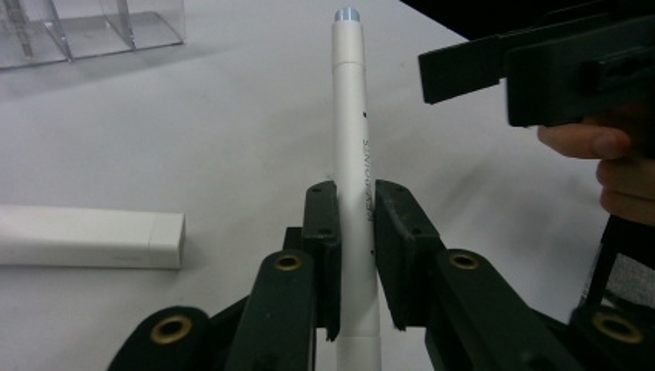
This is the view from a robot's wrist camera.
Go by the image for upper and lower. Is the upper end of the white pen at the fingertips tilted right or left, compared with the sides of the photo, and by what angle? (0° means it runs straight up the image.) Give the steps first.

Ends: upper (344, 8); lower (364, 370)
Result: left by 3 degrees

